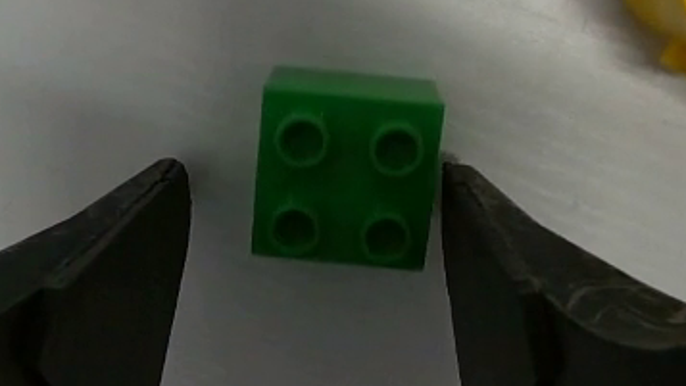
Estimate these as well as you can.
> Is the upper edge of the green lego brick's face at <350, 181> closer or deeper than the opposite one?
Closer.
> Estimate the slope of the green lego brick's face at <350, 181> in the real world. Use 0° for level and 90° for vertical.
1 degree.
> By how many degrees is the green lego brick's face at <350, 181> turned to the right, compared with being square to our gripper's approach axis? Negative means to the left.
-1
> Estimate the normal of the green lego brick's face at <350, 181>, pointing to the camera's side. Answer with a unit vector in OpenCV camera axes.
x=-0.02, y=0.33, z=-0.94
